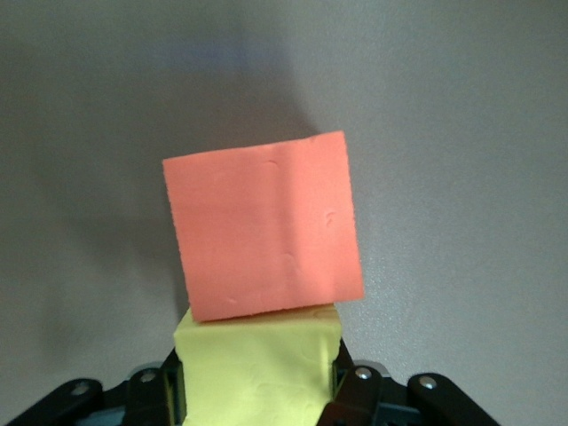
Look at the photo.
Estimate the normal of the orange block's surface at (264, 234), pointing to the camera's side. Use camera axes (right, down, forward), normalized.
[-0.05, 0.06, -1.00]
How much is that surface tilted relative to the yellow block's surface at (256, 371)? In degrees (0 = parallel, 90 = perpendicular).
7°
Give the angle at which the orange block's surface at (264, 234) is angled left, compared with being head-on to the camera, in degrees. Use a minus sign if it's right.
6
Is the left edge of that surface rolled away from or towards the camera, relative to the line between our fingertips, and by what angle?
Away by 3°
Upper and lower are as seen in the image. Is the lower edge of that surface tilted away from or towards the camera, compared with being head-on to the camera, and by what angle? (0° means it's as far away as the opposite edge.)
Away by 7°
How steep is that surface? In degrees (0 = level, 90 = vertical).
3°
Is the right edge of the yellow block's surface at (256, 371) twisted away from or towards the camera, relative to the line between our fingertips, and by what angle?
0°
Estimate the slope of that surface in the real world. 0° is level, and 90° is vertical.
4°
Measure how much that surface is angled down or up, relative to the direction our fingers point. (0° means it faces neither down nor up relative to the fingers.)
Down by 4°
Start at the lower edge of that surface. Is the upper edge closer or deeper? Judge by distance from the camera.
Closer
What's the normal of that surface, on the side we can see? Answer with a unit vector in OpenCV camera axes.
[0.01, 0.18, -0.98]
